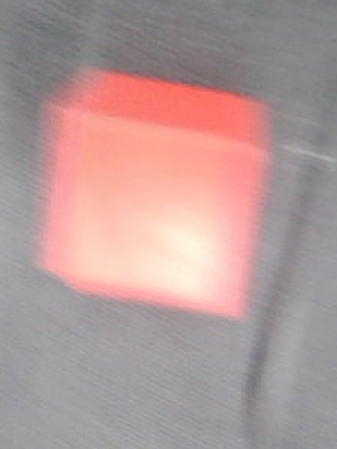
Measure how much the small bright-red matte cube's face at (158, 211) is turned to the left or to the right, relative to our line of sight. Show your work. Normal (right, down, forward): x=-0.11, y=0.40, z=-0.91
Result: left by 8°
